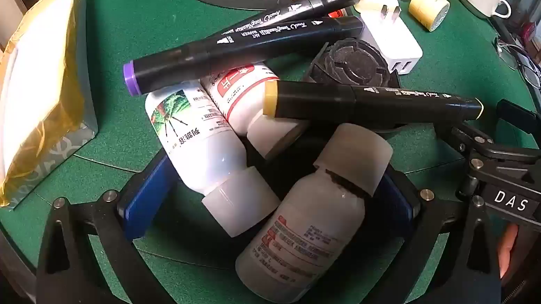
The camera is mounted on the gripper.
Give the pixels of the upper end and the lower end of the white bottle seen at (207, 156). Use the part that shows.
(166, 83) and (255, 223)

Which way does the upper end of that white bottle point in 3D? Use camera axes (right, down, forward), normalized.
[-0.59, -0.81, 0.04]

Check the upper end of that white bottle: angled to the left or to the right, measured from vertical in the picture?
to the left

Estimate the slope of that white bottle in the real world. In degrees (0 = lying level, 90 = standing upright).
10 degrees

